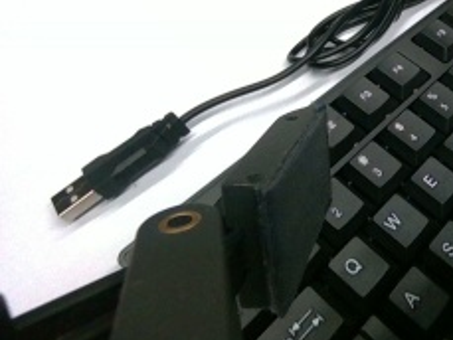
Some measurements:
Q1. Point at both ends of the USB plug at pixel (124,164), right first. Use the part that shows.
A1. (182,123) and (56,213)

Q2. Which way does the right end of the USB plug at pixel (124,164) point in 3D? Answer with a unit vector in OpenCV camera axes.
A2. (0.75, -0.65, 0.06)

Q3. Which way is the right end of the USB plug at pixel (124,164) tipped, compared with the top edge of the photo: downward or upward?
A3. upward

